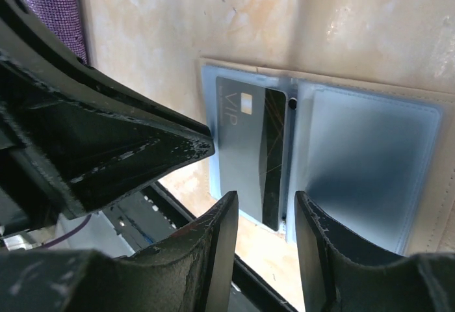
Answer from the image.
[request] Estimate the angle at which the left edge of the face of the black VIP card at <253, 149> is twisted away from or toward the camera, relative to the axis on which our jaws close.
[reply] away by 39°
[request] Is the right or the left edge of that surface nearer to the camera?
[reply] right
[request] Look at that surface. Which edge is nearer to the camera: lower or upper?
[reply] upper
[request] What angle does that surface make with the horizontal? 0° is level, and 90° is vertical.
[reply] 0°
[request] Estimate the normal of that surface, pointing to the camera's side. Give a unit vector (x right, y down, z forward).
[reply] x=-0.74, y=0.29, z=-0.61
